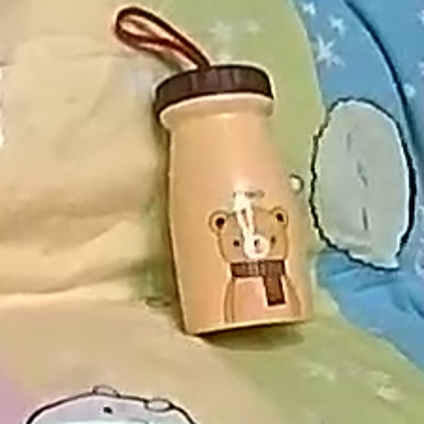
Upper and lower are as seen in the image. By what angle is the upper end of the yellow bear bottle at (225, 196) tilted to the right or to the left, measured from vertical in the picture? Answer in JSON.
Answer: {"direction": "left", "degrees": 9}
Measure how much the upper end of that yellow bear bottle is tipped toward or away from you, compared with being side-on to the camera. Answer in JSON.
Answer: {"direction": "away", "degrees": 16}
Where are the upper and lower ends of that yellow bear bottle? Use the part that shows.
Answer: (202, 58) and (246, 335)
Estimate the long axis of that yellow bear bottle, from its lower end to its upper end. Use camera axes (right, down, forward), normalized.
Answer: x=-0.13, y=-0.96, z=0.26
